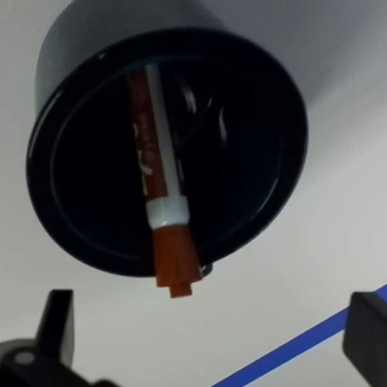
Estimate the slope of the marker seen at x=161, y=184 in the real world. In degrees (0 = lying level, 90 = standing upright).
47 deg
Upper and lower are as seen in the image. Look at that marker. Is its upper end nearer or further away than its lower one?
Further away
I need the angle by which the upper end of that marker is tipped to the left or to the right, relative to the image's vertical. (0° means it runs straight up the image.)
Left by 10 deg
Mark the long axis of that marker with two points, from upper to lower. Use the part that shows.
x=141, y=66 and x=181, y=296
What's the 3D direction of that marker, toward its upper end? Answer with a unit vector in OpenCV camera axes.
x=-0.18, y=-0.96, z=0.20
